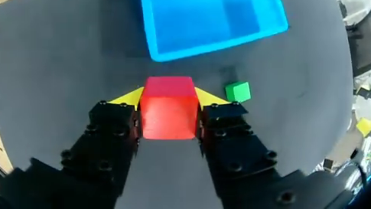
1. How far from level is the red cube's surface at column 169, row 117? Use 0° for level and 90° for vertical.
11 deg
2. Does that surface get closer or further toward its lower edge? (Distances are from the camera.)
Further
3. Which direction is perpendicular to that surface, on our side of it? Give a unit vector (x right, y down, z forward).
[0.10, 0.35, -0.93]
